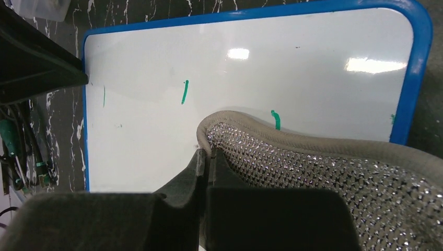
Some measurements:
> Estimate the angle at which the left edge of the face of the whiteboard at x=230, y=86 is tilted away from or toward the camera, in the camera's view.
33 degrees away
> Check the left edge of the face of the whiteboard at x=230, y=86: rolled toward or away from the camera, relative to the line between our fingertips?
away
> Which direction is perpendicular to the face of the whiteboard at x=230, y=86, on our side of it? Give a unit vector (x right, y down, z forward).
(-0.58, 0.11, -0.81)
